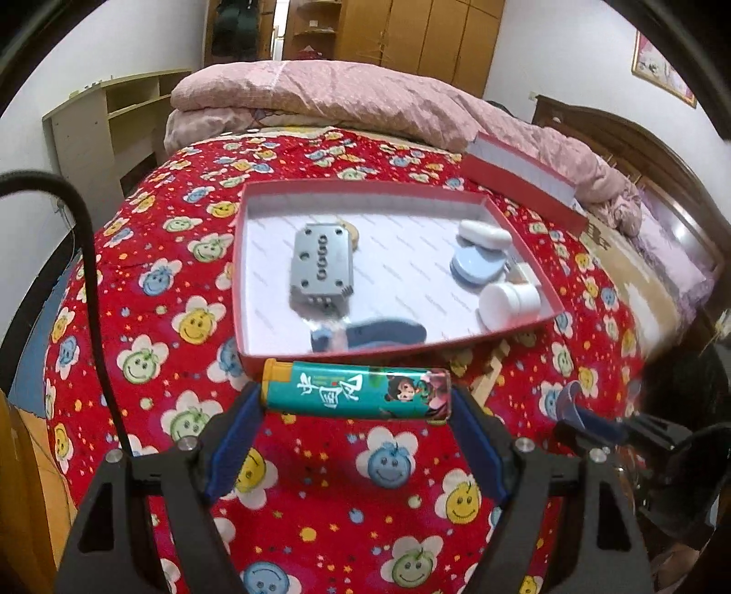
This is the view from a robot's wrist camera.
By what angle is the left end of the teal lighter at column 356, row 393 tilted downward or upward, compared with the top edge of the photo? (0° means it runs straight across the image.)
4° upward.
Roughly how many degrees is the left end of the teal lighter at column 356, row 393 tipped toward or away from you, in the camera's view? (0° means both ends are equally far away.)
0°.
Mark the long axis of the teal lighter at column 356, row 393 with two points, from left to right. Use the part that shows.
column 261, row 383 and column 451, row 396
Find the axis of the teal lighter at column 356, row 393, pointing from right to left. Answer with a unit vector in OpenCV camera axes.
[-1.00, -0.07, -0.01]
